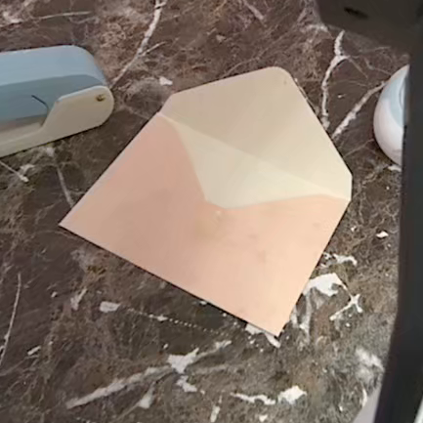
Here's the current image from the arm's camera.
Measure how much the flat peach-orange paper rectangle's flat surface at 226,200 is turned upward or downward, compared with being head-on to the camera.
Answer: Upward by 38 degrees.
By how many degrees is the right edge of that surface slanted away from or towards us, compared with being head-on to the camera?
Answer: Towards us by 1 degree.
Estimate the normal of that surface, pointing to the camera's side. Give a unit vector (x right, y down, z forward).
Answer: x=-0.03, y=-0.60, z=-0.80
